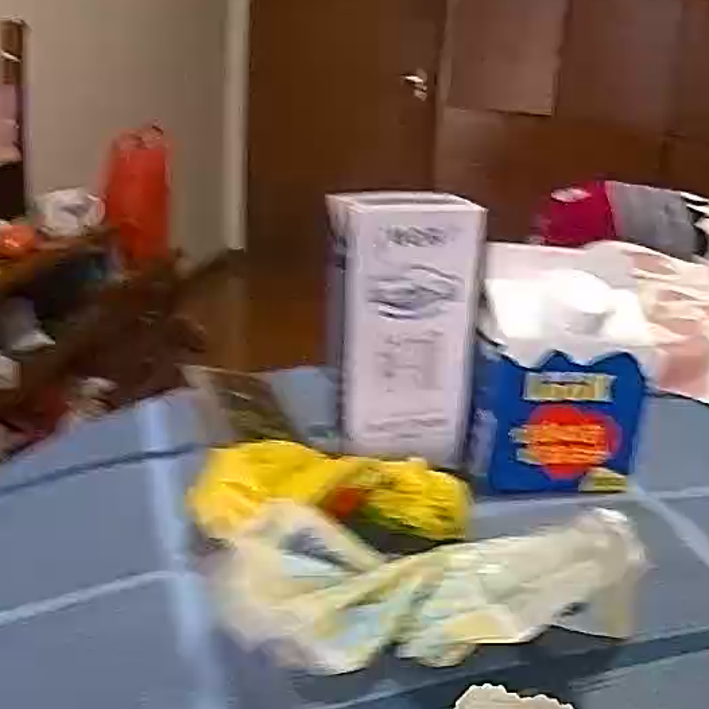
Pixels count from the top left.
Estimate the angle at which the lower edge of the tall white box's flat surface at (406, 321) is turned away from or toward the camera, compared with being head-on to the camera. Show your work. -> Normal (right, down, forward): x=0.24, y=0.30, z=-0.92
Result: 16 degrees away from the camera
